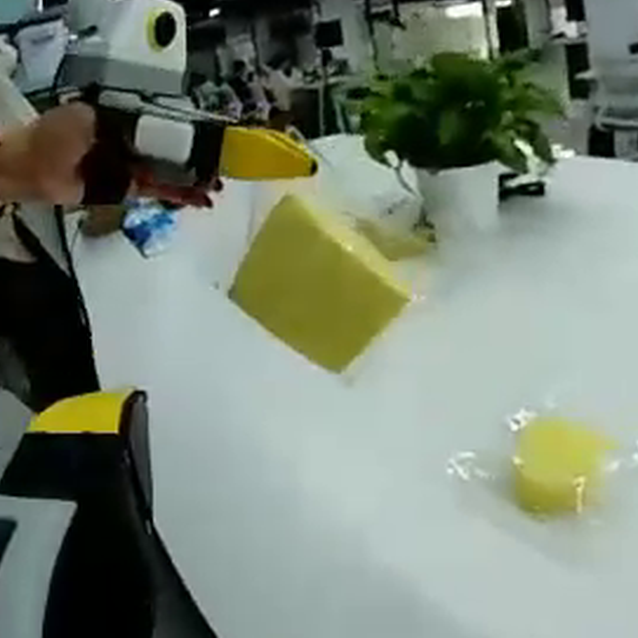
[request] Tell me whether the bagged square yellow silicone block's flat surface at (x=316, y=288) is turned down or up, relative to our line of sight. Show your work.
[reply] Normal (right, down, forward): [-0.32, 0.21, -0.92]
Result: down
